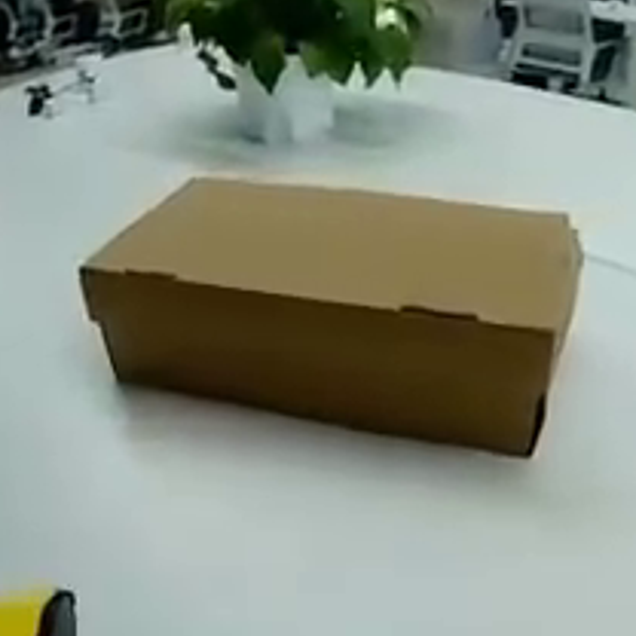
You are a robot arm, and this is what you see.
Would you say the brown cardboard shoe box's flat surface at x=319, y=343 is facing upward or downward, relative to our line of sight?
Down.
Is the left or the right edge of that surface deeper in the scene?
Left.
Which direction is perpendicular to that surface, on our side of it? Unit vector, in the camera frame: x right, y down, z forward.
(-0.36, 0.55, -0.75)
